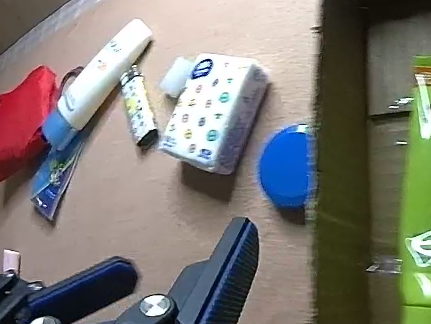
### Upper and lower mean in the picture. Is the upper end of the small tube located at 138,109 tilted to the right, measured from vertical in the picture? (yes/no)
No.

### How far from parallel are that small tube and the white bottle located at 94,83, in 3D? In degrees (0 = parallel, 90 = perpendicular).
73°.

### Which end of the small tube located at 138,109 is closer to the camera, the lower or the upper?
The lower end.

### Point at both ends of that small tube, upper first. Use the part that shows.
128,69 and 150,149

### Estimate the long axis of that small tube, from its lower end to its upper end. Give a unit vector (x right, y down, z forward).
(-0.35, -0.77, 0.54)

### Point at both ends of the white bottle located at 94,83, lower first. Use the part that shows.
47,143 and 146,25

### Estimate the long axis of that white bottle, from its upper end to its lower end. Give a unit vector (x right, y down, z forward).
(-0.67, 0.74, 0.09)

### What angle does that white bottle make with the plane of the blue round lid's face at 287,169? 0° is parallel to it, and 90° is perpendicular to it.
8°.

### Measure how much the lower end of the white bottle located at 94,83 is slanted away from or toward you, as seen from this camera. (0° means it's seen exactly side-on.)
9° away from me.

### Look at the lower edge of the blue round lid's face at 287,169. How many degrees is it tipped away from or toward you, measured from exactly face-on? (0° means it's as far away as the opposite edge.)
17° toward me.

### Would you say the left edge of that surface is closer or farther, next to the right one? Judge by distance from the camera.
Farther.

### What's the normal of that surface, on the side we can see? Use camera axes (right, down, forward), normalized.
(-0.62, -0.28, -0.74)

